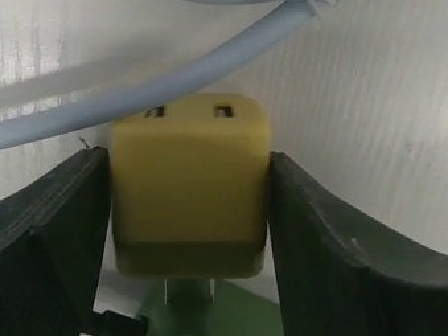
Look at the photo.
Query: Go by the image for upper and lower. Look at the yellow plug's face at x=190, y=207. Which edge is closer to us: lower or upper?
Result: upper
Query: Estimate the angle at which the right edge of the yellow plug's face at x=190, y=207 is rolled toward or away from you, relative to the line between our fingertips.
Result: 1° away
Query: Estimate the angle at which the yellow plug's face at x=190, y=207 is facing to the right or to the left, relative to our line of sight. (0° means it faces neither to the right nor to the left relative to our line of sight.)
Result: 0°
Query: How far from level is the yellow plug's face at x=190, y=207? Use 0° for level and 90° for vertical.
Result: 3°
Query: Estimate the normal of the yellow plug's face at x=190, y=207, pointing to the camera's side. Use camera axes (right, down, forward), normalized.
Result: [0.05, 0.41, -0.91]
